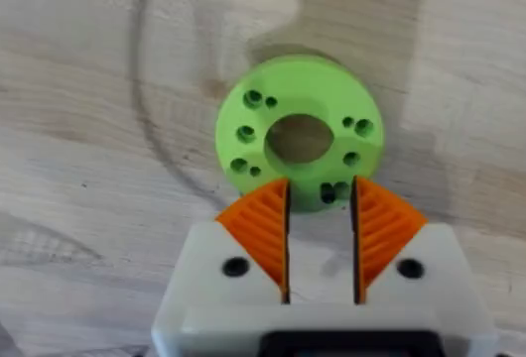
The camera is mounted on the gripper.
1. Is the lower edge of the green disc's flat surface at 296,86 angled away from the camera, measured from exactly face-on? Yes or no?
Yes
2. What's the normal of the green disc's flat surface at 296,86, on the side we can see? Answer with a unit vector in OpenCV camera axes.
x=-0.10, y=0.48, z=-0.87
